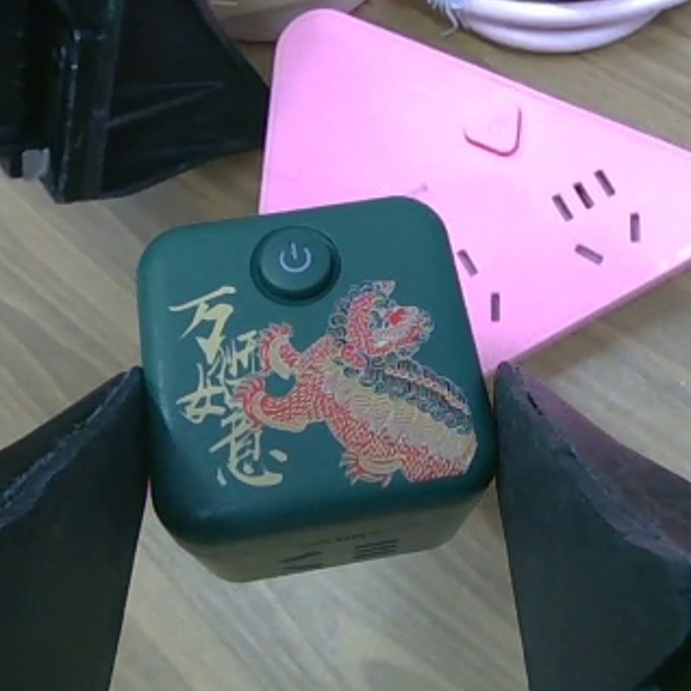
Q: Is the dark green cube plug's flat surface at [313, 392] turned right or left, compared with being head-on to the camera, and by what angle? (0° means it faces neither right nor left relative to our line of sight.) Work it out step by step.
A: Normal (right, down, forward): (0.03, -0.34, -0.94)
Result: 0°
